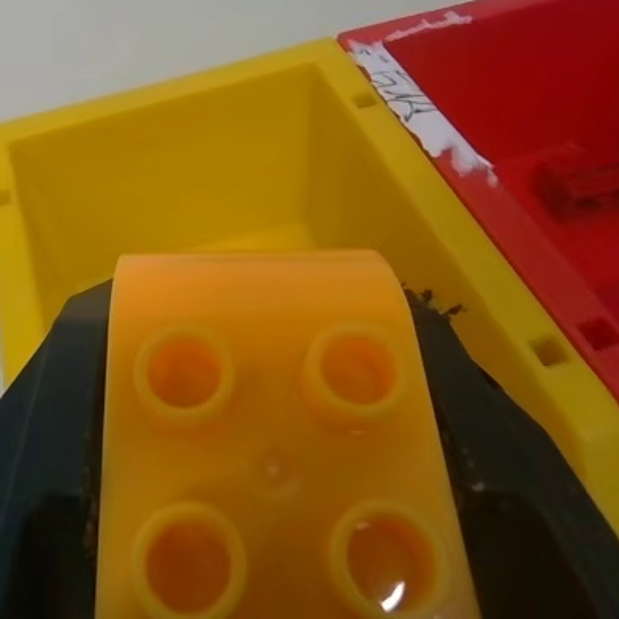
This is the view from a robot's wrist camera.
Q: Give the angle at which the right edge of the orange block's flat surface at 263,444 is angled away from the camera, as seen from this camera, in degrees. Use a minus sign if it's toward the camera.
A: 6
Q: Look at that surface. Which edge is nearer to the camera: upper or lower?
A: The lower edge.
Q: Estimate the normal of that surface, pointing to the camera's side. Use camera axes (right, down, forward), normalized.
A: [0.16, -0.45, -0.88]
